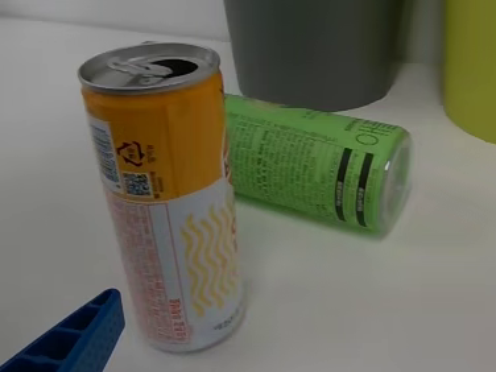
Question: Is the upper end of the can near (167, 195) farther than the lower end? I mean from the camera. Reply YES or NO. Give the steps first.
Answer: Ends: upper (140, 44); lower (196, 349)
Axis, lower to upper (right, down, forward): (-0.08, -0.84, -0.53)
Result: NO

